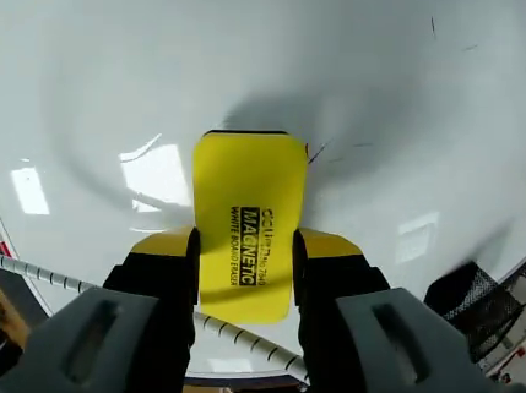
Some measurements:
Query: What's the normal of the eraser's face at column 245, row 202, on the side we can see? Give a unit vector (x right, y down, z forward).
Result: [0.05, 0.30, -0.95]
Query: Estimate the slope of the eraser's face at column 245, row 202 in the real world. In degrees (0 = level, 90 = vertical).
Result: 6 degrees.
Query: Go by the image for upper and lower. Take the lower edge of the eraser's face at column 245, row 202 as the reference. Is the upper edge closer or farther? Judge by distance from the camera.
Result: Closer.
